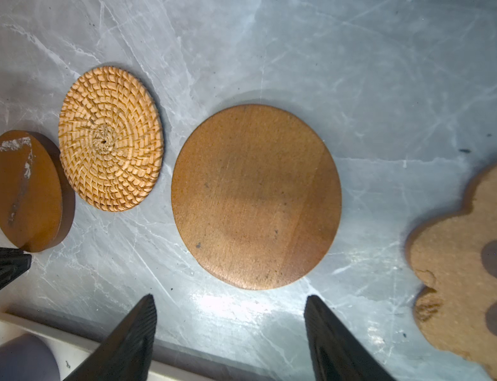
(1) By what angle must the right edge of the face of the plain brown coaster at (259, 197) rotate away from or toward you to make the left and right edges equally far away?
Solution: turn it 11° away from me
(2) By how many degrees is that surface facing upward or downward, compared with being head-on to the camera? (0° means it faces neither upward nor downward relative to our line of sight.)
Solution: 10° down
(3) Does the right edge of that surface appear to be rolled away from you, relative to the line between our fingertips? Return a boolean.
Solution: false
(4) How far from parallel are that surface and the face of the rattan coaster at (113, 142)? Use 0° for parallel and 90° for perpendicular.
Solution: 1°
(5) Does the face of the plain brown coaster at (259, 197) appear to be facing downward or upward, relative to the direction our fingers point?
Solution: up
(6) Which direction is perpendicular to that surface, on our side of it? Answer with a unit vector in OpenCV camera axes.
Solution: (-0.24, 0.15, -0.96)
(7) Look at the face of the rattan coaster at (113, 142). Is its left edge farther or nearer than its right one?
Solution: farther
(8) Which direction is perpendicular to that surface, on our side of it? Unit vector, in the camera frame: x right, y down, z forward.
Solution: (-0.24, 0.13, -0.96)
